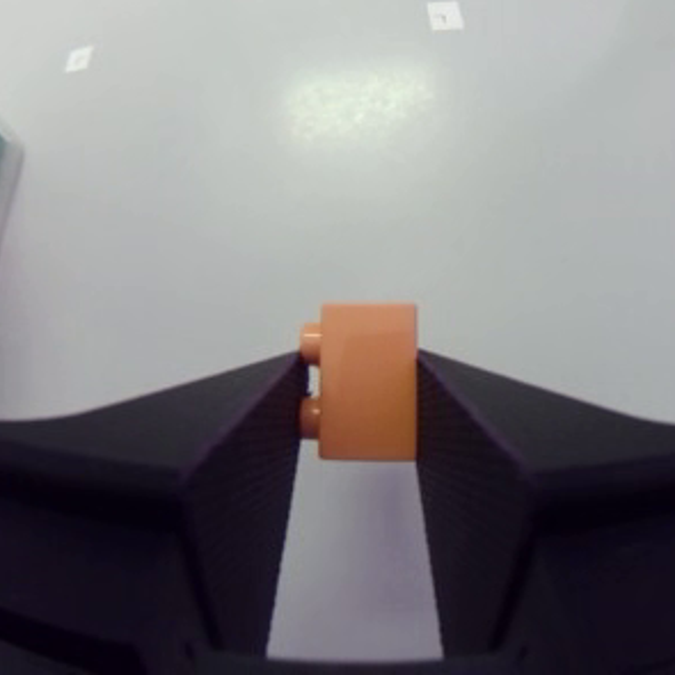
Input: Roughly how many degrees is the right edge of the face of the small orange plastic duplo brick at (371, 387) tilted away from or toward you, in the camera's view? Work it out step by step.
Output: Normal (right, down, forward): (-0.06, -0.09, -0.99)
Result: 0°
